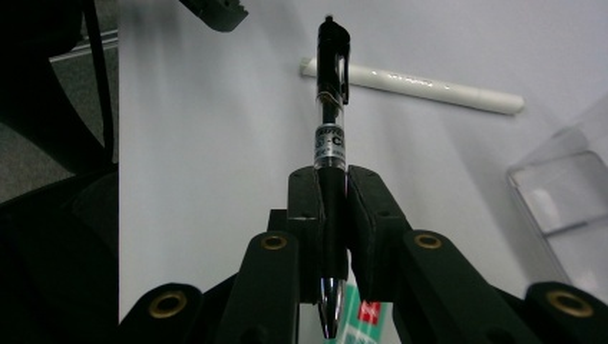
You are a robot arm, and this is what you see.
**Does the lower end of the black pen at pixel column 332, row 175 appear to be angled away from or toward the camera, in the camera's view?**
toward the camera

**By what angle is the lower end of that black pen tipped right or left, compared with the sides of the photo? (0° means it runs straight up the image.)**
right by 1 deg

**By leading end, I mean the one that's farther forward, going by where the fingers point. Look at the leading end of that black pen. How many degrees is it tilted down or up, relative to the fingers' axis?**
up by 45 deg

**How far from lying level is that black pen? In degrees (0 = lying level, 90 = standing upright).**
3 deg

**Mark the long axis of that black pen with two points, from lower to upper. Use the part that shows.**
column 334, row 337 and column 330, row 16

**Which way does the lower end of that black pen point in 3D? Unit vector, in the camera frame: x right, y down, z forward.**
(-0.03, 0.89, -0.45)

